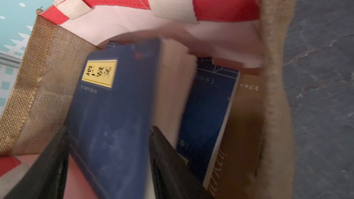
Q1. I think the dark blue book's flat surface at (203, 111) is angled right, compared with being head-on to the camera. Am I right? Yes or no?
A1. no

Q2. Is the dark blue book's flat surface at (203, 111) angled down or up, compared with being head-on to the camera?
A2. up

